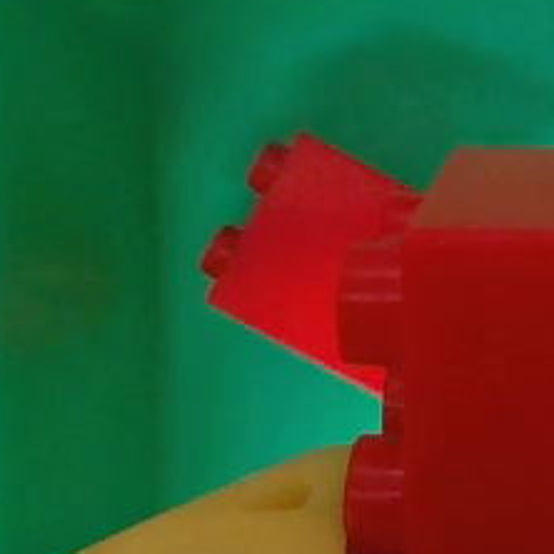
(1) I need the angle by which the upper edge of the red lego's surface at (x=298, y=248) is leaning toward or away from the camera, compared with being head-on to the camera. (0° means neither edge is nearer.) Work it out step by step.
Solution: Normal (right, down, forward): [-0.15, 0.07, -0.99]
Result: Toward by 2 degrees.
